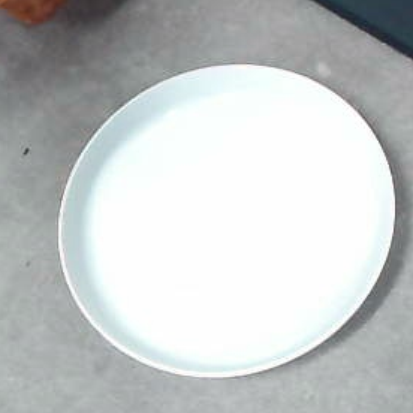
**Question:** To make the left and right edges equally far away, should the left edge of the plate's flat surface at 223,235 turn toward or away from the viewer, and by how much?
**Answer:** turn it toward the viewer by 8 degrees

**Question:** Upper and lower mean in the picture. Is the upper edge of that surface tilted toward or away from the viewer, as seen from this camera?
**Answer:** away

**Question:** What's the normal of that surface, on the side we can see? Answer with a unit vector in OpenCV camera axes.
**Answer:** x=-0.16, y=-0.42, z=-0.89

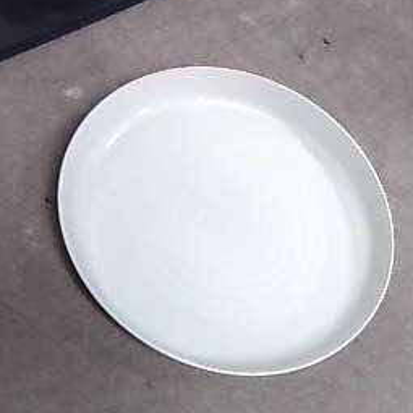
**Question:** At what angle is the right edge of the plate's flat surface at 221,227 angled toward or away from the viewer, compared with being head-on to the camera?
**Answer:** away by 15 degrees

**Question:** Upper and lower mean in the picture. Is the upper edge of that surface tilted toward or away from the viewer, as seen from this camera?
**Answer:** away

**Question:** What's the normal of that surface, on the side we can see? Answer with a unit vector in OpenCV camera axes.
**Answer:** x=0.21, y=-0.47, z=-0.86

